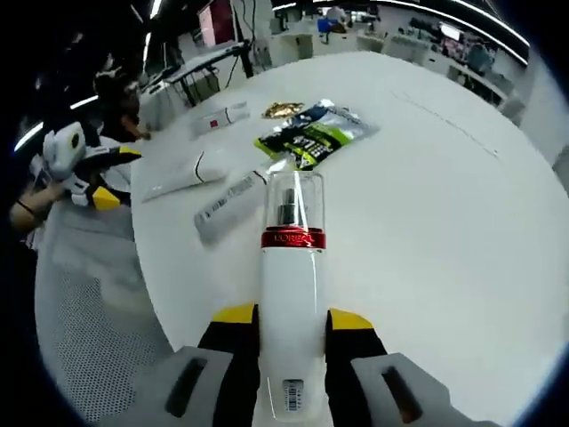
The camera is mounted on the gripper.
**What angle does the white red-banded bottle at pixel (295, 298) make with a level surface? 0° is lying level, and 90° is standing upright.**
8 deg

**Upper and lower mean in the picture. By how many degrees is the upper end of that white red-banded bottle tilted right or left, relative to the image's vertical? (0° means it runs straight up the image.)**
0 deg

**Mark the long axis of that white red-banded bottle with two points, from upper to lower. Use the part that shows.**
(295, 172) and (295, 421)

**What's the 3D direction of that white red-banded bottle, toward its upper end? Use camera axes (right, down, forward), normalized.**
(0.02, -0.92, 0.40)

